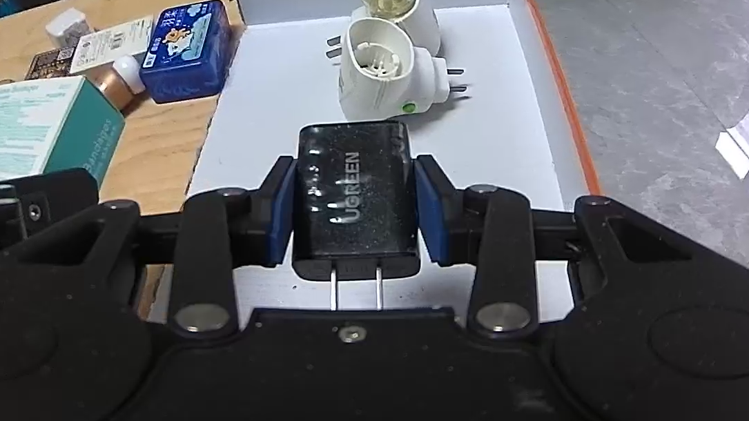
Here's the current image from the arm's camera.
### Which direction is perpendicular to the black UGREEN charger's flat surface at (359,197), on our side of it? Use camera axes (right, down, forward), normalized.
[-0.01, -0.41, -0.91]

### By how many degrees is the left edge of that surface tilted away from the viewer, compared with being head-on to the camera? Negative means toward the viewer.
2

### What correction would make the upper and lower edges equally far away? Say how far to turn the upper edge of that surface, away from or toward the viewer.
Turn it 25 deg toward the viewer.

